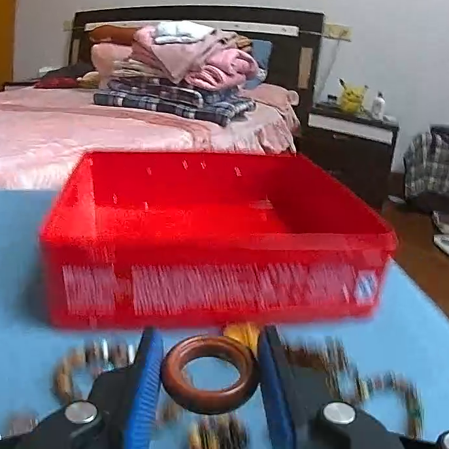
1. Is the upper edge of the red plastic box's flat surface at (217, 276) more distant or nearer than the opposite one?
Nearer.
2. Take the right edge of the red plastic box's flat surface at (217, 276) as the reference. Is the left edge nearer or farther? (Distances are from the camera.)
Nearer.
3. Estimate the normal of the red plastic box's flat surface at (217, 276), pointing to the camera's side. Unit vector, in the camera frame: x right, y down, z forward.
x=0.19, y=0.39, z=-0.90
